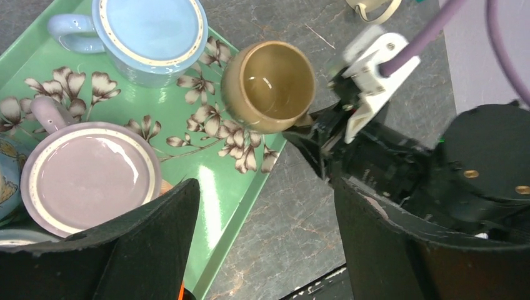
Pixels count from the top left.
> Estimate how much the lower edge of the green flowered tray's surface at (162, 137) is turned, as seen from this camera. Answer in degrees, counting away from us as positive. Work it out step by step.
Normal (right, down, forward): (0.45, -0.03, -0.89)
Result: -4
